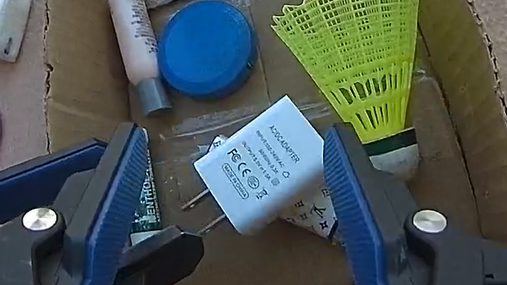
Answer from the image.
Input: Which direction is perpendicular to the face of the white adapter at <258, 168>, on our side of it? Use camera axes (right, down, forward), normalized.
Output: x=-0.21, y=-0.19, z=-0.96
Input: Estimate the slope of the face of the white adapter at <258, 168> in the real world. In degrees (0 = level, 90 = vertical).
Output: 8 degrees
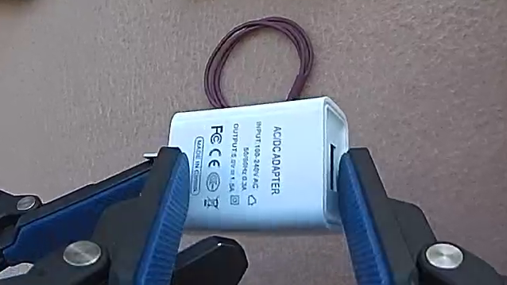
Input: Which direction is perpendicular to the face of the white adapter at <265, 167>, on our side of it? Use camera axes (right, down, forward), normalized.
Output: x=-0.37, y=-0.27, z=-0.89
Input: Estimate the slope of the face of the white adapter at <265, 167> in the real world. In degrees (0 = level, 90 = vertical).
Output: 11 degrees
